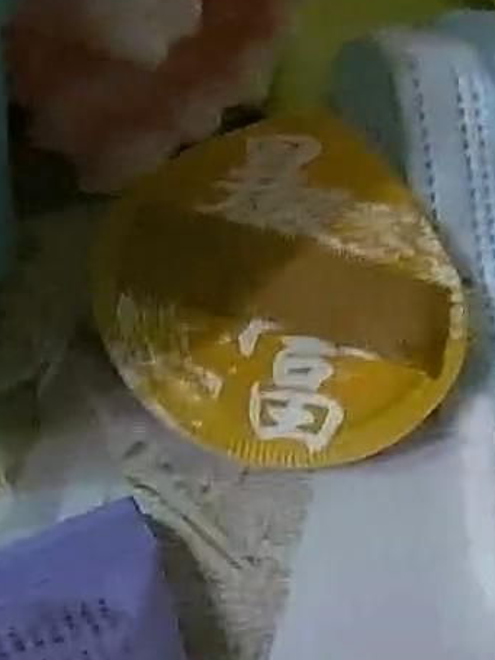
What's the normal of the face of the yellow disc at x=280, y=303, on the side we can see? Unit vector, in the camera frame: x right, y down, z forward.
x=0.14, y=-0.40, z=-0.90
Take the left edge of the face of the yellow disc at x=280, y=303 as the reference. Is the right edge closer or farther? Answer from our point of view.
farther
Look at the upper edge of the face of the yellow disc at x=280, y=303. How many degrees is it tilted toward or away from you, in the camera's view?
26 degrees away
